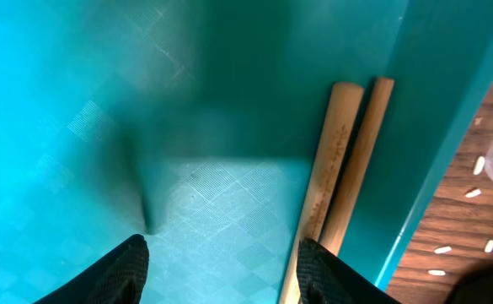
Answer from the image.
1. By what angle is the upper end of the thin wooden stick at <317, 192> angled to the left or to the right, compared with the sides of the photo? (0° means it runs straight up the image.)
18° right
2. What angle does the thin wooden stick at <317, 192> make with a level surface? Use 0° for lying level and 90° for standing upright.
2°
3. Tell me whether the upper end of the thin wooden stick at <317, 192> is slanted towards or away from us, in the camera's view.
Towards
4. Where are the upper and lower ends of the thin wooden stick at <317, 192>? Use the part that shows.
<353, 83> and <280, 303>
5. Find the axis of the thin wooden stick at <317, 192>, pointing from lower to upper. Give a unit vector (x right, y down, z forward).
[0.14, -0.87, -0.48]
